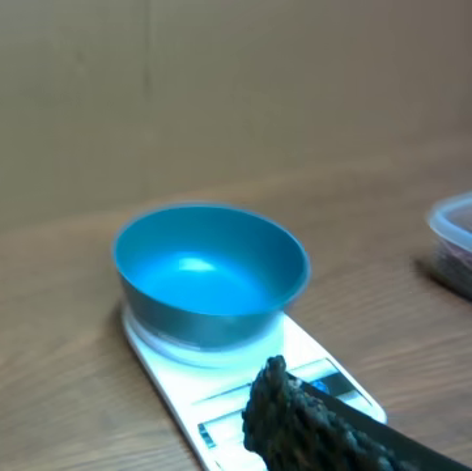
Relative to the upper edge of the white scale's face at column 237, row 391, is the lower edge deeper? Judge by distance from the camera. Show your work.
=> Normal (right, down, forward): [0.19, -0.78, -0.60]
Result: no
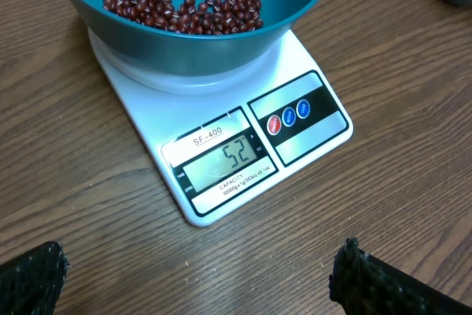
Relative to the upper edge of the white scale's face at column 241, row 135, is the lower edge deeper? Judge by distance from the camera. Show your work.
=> Normal (right, down, forward): [0.27, -0.20, -0.94]
Result: no
